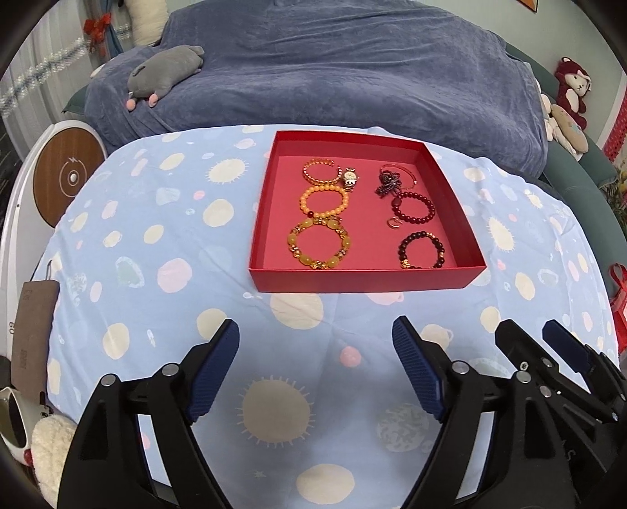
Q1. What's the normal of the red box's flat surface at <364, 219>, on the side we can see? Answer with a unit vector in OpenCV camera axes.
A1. (0.03, -0.54, -0.84)

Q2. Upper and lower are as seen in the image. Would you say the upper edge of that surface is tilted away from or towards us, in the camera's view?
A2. away

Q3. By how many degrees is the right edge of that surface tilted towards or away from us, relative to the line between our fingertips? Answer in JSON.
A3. {"direction": "away", "degrees": 1}

